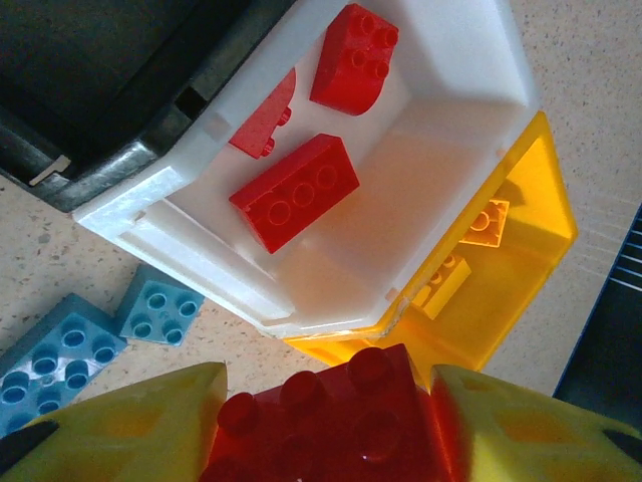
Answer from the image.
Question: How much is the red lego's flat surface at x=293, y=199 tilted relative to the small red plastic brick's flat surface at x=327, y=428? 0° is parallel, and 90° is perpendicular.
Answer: 81°

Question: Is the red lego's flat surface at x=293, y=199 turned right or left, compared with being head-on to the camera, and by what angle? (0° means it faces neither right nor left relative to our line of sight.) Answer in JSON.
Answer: {"direction": "right", "degrees": 25}

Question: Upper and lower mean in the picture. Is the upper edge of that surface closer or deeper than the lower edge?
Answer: closer

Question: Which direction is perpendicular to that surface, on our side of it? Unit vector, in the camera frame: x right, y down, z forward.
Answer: (0.47, 0.27, -0.84)

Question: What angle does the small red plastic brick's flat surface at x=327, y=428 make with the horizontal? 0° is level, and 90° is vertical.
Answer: 87°

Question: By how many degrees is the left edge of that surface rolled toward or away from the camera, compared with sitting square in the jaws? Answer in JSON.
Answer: {"direction": "away", "degrees": 13}

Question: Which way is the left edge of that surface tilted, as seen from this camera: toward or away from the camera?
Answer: away

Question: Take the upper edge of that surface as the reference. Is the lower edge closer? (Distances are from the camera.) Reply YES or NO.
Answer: YES

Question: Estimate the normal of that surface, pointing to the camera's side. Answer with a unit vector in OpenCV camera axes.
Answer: (-0.23, -0.78, -0.58)

